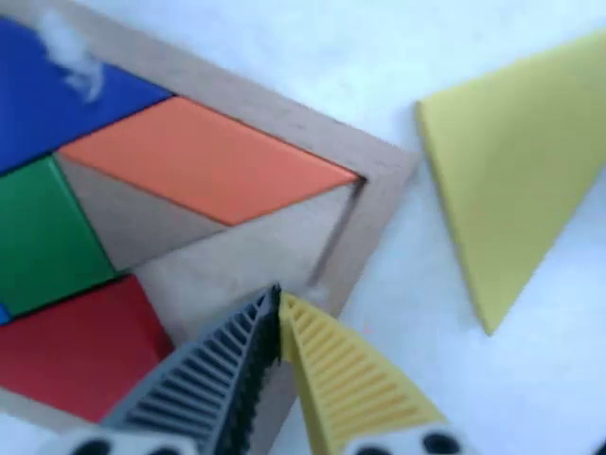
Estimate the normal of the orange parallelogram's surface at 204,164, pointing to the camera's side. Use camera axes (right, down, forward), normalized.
(0.00, 0.32, -0.95)
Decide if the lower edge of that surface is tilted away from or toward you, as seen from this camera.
away
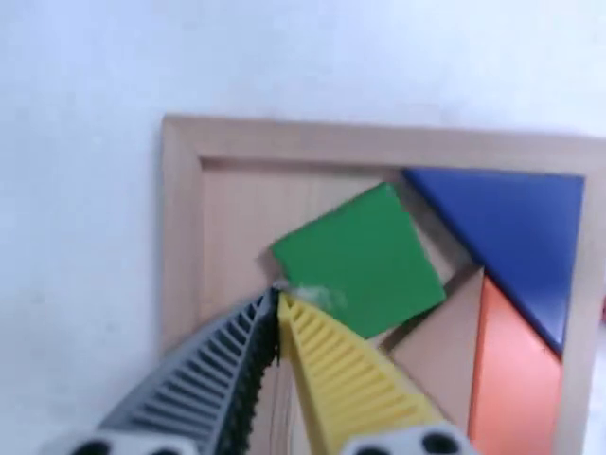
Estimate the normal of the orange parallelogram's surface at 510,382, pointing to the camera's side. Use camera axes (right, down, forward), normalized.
(0.06, 0.11, -0.99)
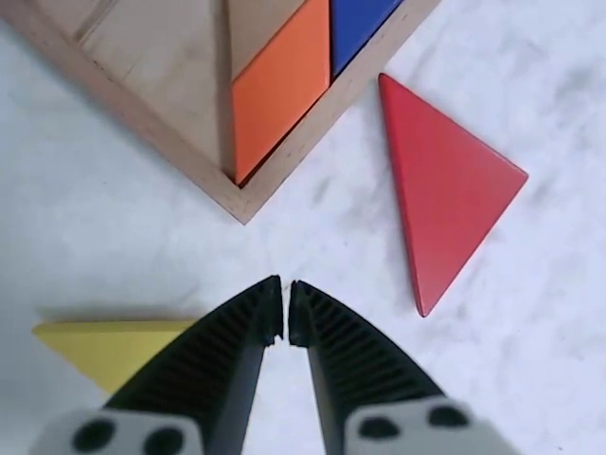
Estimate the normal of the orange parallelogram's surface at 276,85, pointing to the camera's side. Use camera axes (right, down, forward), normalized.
(0.03, 0.22, -0.98)
